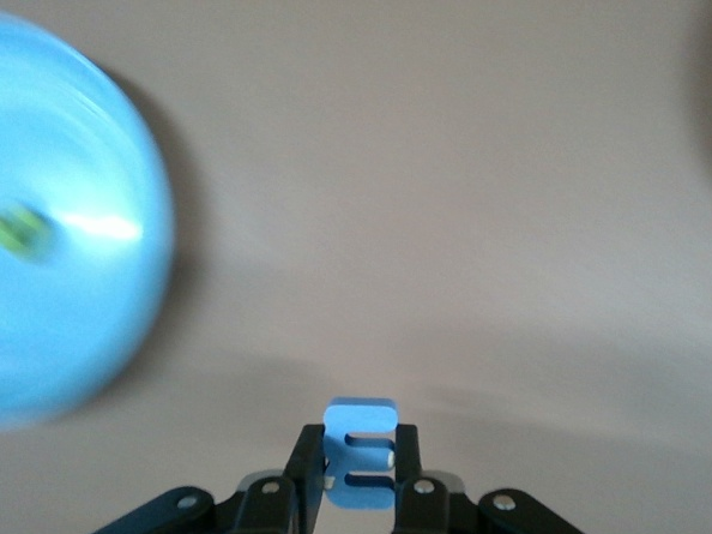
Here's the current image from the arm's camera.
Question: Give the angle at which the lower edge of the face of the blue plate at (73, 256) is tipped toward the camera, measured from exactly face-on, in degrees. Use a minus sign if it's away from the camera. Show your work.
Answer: Normal (right, down, forward): x=-0.18, y=-0.05, z=-0.98
Result: 5

